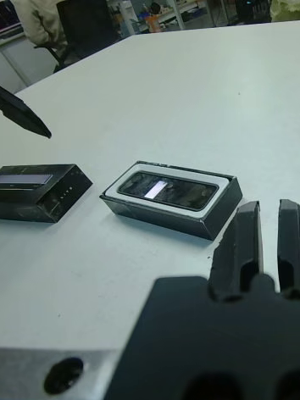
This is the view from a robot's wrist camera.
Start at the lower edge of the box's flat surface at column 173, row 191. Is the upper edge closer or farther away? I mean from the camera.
Farther away
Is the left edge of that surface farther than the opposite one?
Yes
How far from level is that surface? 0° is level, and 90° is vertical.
1°
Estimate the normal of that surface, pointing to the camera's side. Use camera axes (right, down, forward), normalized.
(-0.47, -0.68, -0.56)
